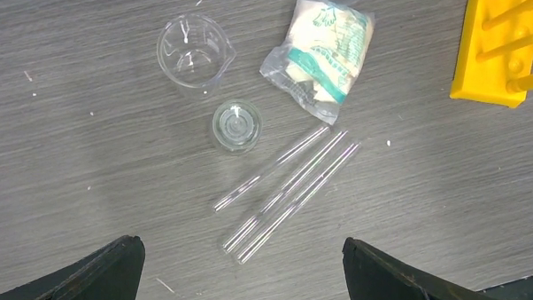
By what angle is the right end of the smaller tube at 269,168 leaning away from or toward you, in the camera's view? away from me by 7 deg
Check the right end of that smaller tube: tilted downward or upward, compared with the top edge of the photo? upward
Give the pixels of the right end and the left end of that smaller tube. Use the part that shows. 328,124 and 213,209
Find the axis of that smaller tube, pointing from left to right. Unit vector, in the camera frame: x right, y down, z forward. [0.80, -0.58, 0.14]
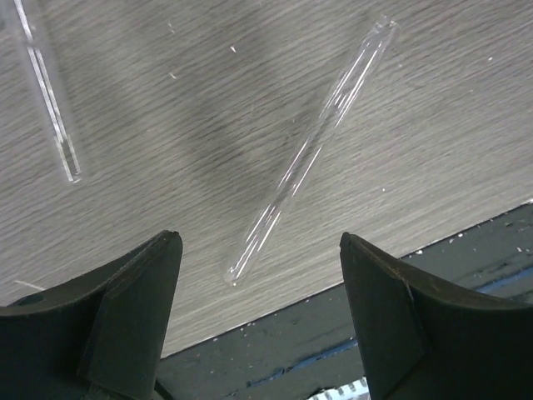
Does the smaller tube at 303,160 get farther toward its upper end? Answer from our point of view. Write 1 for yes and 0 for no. 0
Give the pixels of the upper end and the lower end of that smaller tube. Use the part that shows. 389,18 and 229,283
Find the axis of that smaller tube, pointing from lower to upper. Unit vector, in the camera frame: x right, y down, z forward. [0.48, -0.82, -0.32]
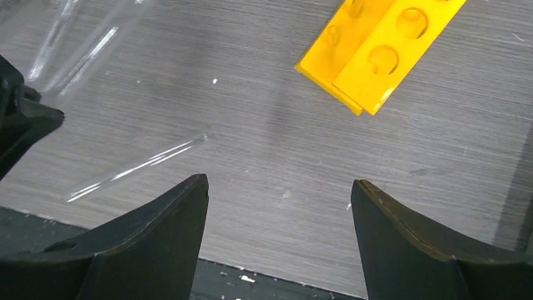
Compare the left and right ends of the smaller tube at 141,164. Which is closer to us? the right end
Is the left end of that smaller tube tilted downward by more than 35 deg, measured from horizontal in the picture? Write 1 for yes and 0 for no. 0
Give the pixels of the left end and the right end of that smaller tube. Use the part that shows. 63,199 and 208,134
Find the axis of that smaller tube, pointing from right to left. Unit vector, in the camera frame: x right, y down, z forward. [-0.90, 0.39, 0.18]
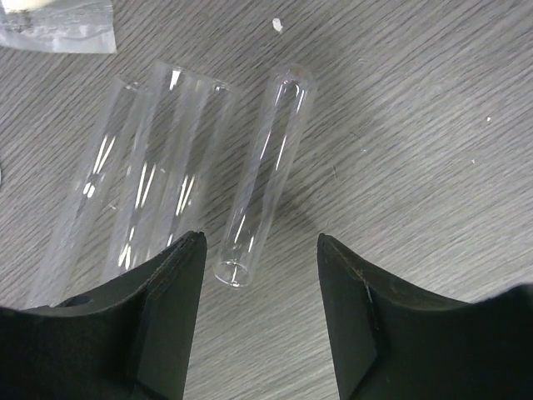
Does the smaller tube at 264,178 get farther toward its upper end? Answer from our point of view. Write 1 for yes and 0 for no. 0
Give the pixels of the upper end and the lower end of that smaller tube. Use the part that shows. 300,65 and 229,285
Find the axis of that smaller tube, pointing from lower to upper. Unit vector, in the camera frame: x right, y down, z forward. [0.30, -0.90, -0.33]
